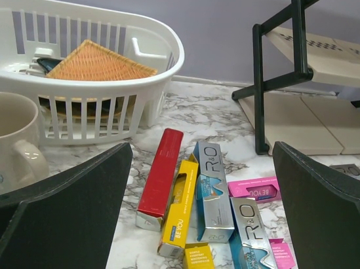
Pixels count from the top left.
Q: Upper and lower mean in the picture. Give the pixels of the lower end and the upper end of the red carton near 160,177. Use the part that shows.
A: 146,229 and 173,129
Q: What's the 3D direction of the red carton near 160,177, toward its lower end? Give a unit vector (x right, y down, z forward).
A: x=-0.16, y=0.67, z=-0.73
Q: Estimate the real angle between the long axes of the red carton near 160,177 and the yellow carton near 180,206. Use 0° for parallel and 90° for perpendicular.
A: 3°
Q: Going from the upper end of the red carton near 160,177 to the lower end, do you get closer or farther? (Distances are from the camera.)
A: closer
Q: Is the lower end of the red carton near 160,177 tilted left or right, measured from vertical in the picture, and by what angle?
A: 15° left
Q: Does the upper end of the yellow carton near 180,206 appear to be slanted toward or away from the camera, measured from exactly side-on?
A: away
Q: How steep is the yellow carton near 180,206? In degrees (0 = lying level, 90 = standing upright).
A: 2°
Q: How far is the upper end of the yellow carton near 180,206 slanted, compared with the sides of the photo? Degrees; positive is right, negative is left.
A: 12
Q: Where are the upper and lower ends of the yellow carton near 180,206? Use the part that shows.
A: 190,161 and 170,257
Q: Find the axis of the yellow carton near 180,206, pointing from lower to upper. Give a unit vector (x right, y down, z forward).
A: x=0.18, y=-0.62, z=0.76
